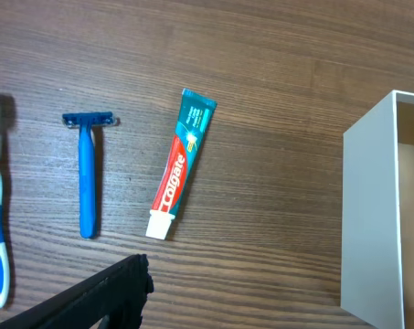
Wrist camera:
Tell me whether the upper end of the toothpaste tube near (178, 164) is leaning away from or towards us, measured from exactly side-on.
Away.
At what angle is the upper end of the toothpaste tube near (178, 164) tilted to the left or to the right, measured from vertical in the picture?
Right by 18 deg.
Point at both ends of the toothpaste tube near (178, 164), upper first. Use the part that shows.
(202, 94) and (155, 238)
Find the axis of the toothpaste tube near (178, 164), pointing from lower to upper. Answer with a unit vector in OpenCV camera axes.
(0.26, -0.92, 0.29)
